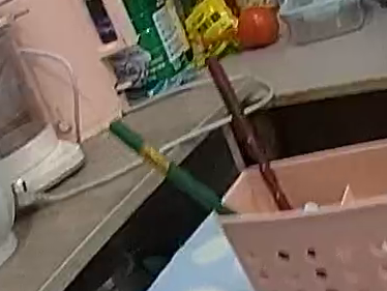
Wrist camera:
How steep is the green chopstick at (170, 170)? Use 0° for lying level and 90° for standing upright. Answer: 65 deg
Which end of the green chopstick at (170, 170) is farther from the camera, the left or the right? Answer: right
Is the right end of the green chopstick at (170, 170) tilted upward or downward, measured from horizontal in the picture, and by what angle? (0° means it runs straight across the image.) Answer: 38 deg down
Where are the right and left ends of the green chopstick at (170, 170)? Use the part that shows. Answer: (231, 218) and (110, 122)
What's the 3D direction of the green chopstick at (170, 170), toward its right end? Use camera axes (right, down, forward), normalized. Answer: (0.75, 0.60, 0.28)
